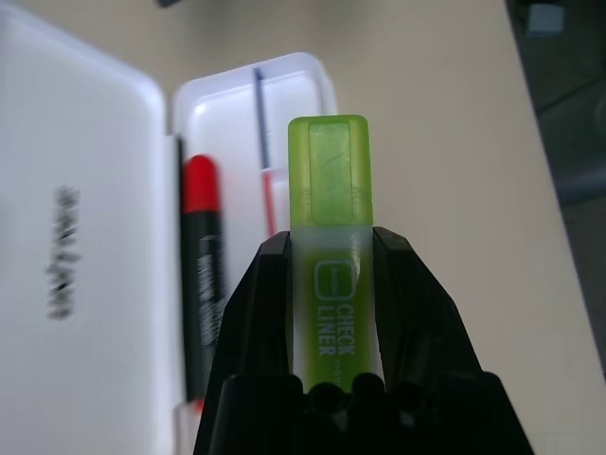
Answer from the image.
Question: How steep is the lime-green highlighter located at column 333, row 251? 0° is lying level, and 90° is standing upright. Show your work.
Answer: Ends: lower column 332, row 391; upper column 334, row 116
Axis, upper to lower (right, down, forward): [-0.01, 1.00, -0.09]
Up: [-0.17, -0.26, -0.95]
Result: 10 deg

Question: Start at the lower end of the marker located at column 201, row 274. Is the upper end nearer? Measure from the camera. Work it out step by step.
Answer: Ends: upper column 201, row 155; lower column 201, row 400
Axis, lower to upper (right, down, forward): [-0.08, -0.95, 0.29]
Result: no

